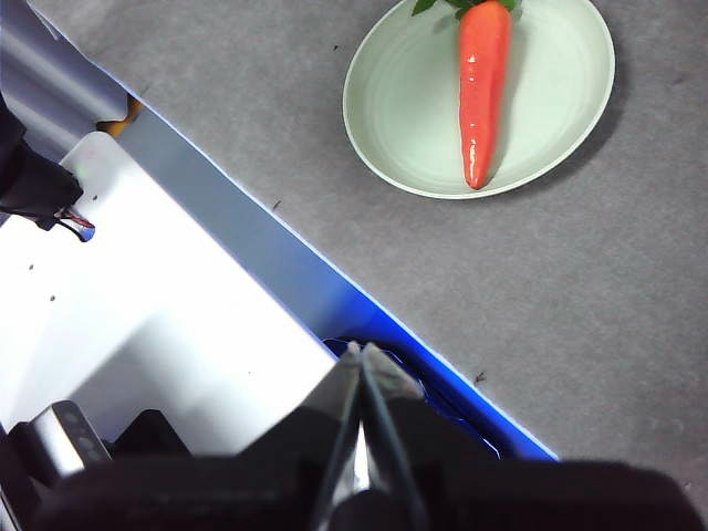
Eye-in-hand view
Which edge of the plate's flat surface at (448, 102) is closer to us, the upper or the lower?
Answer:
the lower edge
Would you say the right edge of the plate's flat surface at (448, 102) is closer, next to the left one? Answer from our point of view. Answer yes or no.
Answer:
yes
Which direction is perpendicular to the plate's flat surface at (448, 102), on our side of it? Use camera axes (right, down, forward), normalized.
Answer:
x=-0.35, y=-0.31, z=-0.88
